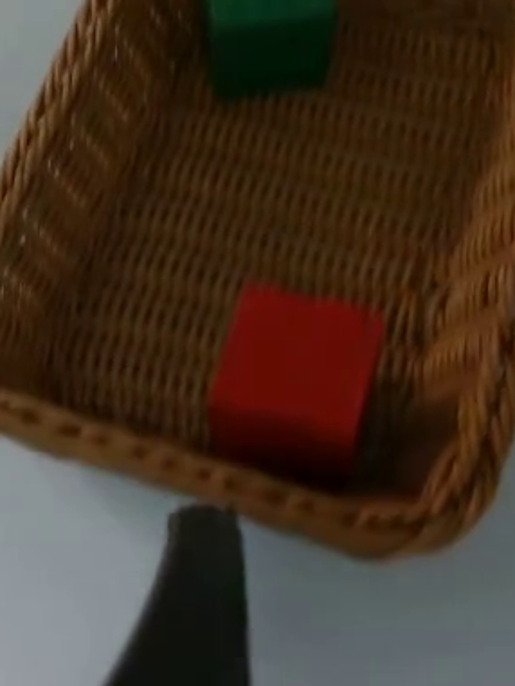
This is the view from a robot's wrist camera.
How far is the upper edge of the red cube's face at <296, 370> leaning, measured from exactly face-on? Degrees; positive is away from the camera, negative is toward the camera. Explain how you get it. Normal (right, down, forward): x=-0.03, y=-0.48, z=-0.88
Result: 27
